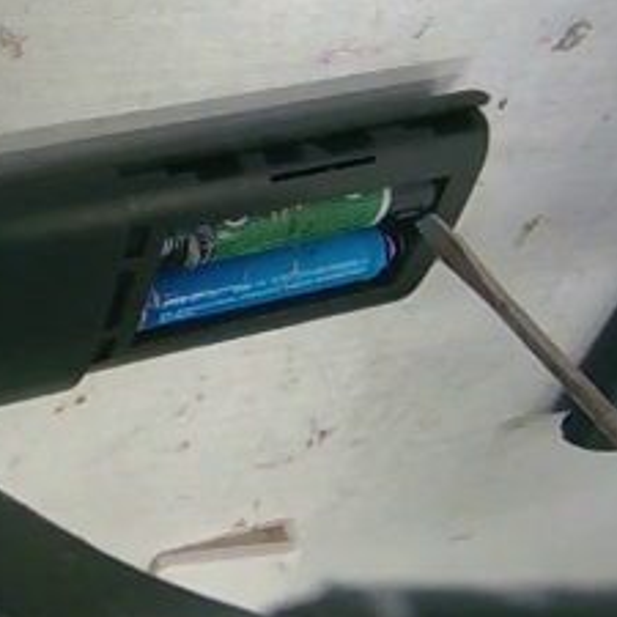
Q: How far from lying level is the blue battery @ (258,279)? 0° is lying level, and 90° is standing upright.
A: 2 degrees
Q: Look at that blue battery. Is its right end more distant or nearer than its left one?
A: More distant
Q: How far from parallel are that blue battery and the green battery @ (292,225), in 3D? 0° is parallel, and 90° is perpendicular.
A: 1 degree
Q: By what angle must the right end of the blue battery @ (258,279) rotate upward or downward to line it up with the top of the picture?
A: Turn it down by 13 degrees
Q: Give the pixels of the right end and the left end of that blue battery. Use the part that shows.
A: (396,248) and (132,307)
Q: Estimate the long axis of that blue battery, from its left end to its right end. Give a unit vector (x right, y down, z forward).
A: (0.72, -0.20, 0.67)
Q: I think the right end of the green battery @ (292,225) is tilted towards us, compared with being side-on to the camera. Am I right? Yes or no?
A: No
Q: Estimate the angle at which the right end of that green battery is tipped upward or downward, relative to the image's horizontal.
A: Up by 12 degrees
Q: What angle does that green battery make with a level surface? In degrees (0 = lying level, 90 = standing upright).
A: 2 degrees
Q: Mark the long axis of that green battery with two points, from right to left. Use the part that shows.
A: (435,193) and (162,253)
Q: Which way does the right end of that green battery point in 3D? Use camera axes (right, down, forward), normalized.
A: (0.73, -0.21, 0.65)
